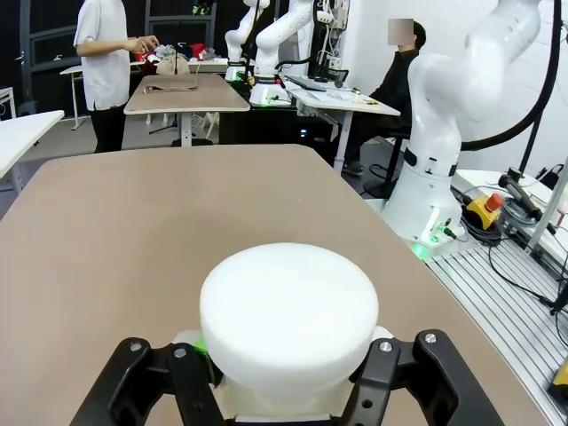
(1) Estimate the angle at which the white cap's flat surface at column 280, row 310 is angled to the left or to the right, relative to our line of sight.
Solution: 0 degrees
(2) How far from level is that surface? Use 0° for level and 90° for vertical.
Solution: 6 degrees
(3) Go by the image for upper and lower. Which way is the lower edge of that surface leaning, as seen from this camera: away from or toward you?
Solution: toward
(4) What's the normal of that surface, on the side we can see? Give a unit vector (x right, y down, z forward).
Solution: (0.00, -0.84, -0.54)
